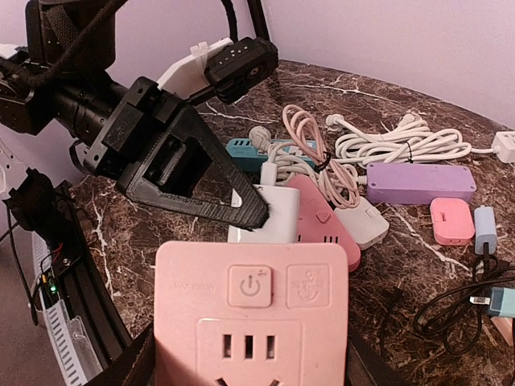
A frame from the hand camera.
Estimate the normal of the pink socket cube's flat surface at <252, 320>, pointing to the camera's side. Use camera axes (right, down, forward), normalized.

[0.02, -0.26, -0.97]

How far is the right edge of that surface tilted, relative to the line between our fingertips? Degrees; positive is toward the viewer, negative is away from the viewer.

0

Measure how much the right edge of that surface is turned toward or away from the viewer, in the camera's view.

0°

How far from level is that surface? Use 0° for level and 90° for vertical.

31°

